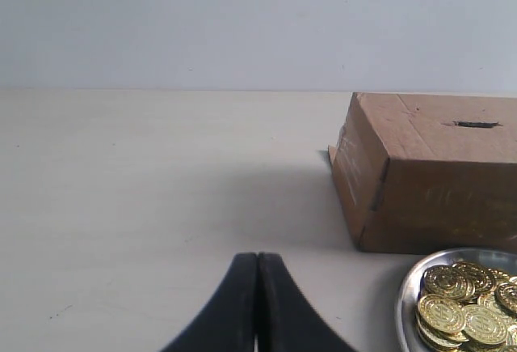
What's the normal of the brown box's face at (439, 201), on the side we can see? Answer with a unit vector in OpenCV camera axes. (0.03, 0.57, -0.82)
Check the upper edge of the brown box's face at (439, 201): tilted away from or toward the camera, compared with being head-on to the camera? Toward the camera.
